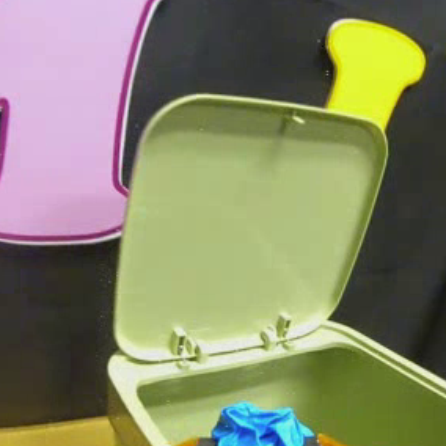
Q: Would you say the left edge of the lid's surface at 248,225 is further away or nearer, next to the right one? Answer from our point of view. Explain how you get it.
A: Normal (right, down, forward): [0.48, 0.35, -0.81]
Result: nearer
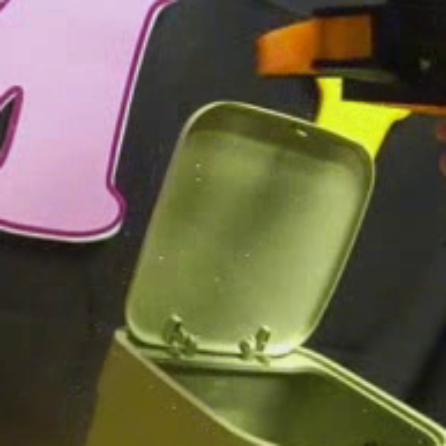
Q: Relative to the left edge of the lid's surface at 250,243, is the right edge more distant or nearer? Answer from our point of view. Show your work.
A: Normal (right, down, forward): [0.57, 0.27, -0.78]
Result: more distant
